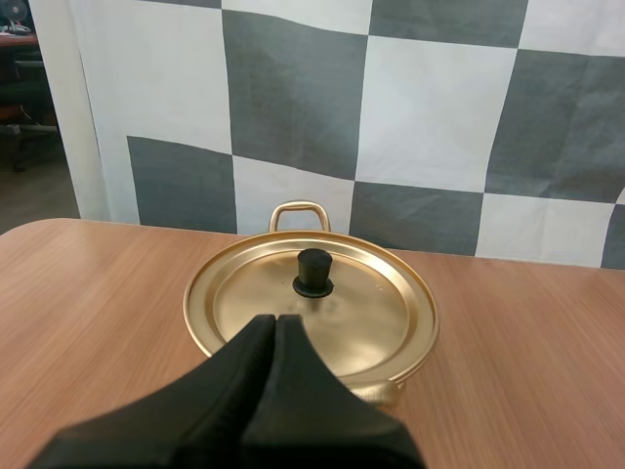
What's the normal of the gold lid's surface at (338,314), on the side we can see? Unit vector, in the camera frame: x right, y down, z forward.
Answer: (0.13, -0.87, -0.48)
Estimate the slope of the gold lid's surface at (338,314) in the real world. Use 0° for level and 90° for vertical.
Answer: 4°
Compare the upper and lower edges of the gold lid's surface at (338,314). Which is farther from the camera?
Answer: upper
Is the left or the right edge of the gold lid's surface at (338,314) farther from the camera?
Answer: right
